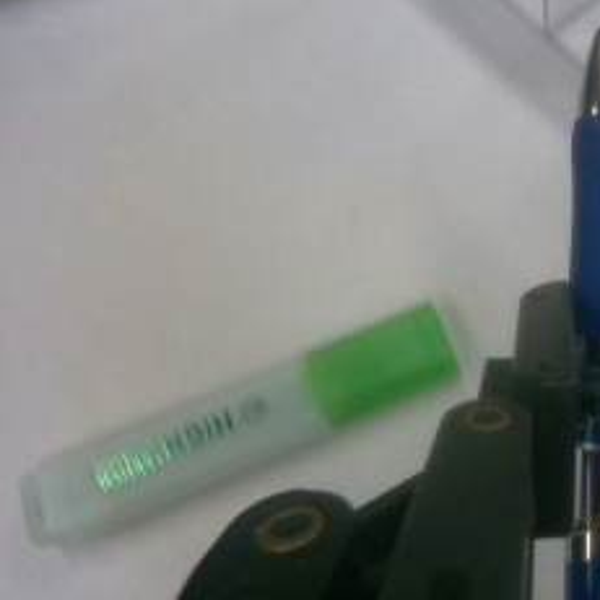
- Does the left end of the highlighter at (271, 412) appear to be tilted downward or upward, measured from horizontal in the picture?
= Down.
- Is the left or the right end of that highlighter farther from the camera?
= Left.
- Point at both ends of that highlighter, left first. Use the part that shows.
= (25, 521) and (447, 334)
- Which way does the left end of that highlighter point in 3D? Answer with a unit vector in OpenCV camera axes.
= x=-0.88, y=0.40, z=0.25
